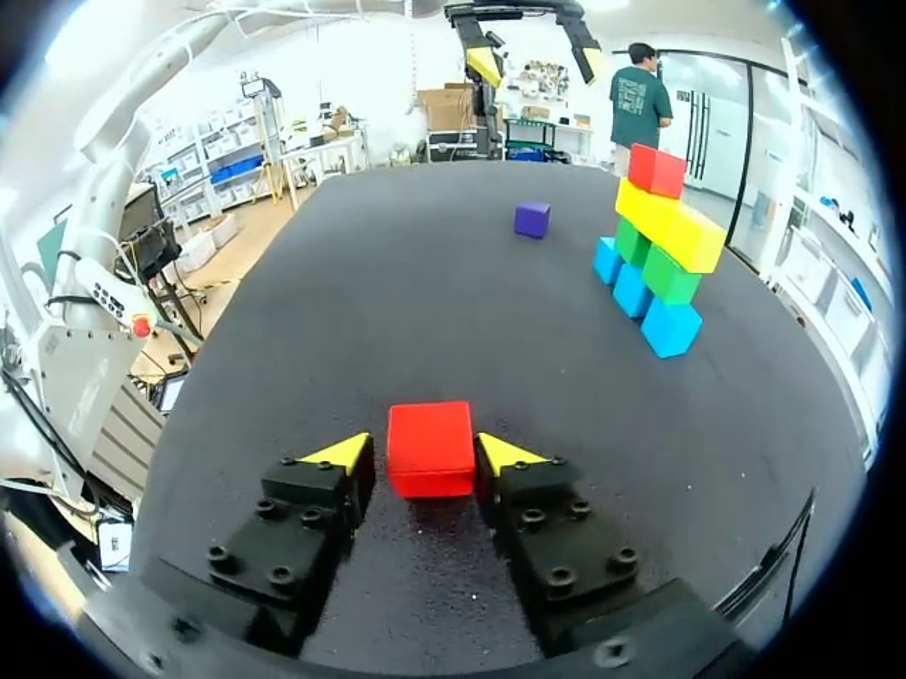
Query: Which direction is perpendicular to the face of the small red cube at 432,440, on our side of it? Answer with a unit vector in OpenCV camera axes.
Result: x=-0.01, y=-0.71, z=-0.70
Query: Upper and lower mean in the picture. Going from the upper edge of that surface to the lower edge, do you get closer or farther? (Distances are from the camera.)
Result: closer
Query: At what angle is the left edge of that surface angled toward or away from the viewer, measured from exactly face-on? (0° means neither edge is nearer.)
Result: 3 deg away
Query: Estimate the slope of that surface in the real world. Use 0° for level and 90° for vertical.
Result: 0 deg
